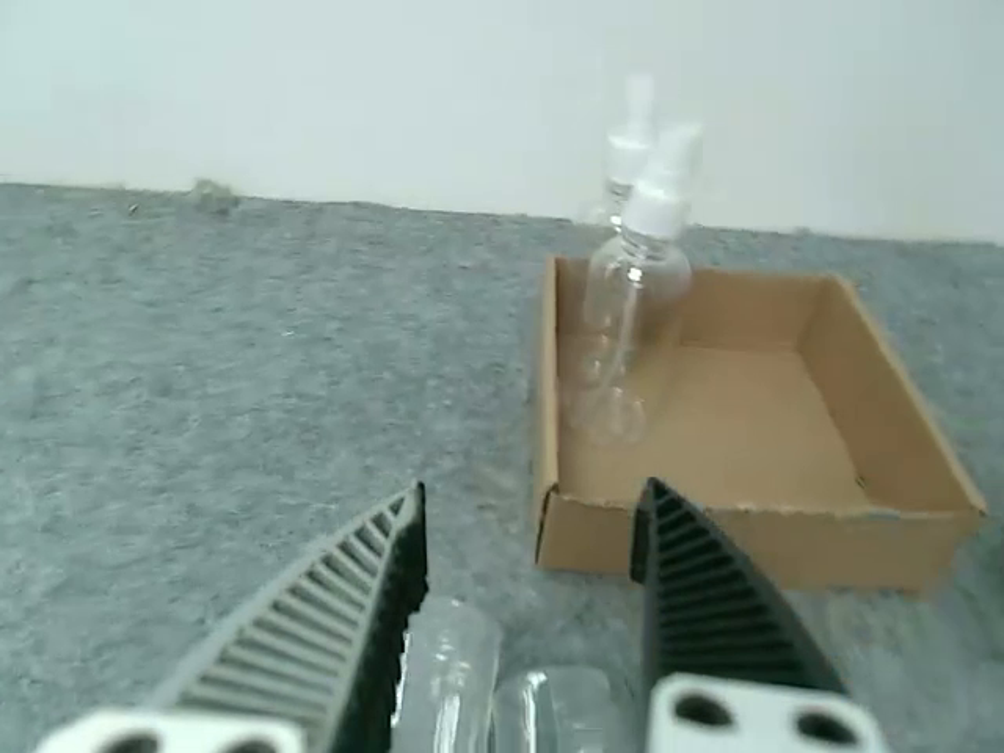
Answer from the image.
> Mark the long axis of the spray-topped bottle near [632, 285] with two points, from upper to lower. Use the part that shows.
[682, 122] and [586, 435]
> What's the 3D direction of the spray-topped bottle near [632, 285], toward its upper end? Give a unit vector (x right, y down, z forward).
(0.08, -0.62, -0.78)
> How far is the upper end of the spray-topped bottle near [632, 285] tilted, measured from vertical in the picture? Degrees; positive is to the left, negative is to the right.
-17
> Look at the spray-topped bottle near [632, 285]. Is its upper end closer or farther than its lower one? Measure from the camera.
Closer
